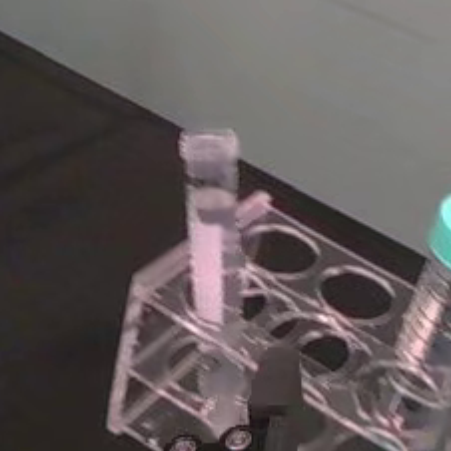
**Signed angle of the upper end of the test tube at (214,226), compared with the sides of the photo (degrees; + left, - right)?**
4

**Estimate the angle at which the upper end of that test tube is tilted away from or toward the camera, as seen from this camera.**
29° toward the camera

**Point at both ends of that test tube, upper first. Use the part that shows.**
(207,129) and (220,325)

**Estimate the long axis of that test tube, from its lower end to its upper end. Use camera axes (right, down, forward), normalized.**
[-0.07, -0.87, -0.49]

